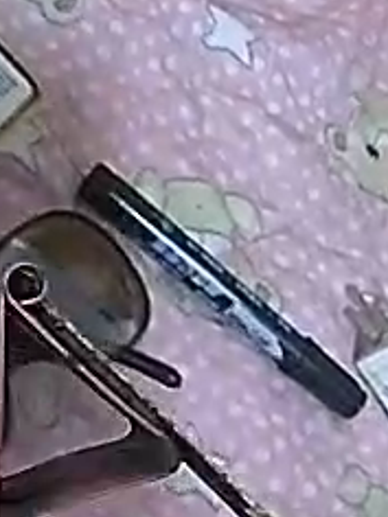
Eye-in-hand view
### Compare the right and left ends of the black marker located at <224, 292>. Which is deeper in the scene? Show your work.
Ends: right <363, 412>; left <85, 174>
Axis, left to right (right, down, forward): x=0.72, y=0.61, z=0.32
Result: right

